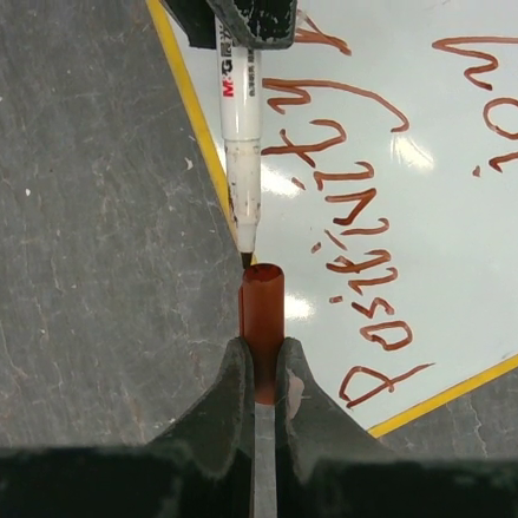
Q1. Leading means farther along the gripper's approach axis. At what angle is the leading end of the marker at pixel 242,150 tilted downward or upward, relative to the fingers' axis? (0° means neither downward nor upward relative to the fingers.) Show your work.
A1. Ends: upper 237,21; lower 248,267
Axis, lower to upper (right, down, forward): [-0.03, -0.90, -0.43]
Fingers: [0.01, -0.74, 0.67]
Result: 68° up

